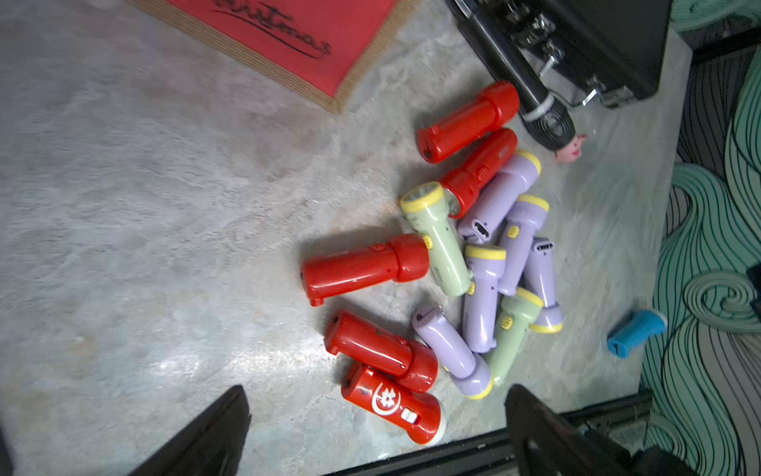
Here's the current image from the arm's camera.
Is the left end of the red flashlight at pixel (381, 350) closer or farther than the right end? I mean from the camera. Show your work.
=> Ends: left (330, 322); right (435, 379)
Axis, right to left (right, down, forward): x=-0.77, y=-0.53, z=-0.35
Result: Closer
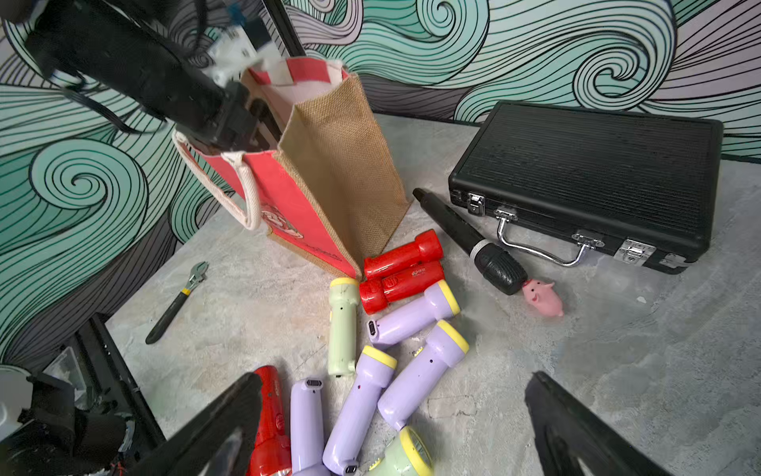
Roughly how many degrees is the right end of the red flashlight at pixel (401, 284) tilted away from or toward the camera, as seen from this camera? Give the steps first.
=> Ends: right (441, 267); left (361, 302)
Axis, left to right (right, down, forward): x=0.91, y=-0.39, z=-0.12
Result: Toward by 6°
